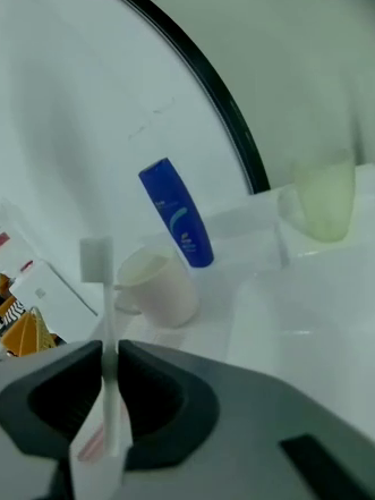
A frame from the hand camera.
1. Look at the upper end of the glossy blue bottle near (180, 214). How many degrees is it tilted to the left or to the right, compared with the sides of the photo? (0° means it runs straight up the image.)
Left by 28 degrees.
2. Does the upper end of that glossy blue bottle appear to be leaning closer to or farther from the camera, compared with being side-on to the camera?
Closer.
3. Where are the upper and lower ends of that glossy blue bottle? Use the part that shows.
(152, 164) and (205, 266)
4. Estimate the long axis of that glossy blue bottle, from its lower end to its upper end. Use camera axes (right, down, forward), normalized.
[-0.38, -0.75, -0.54]
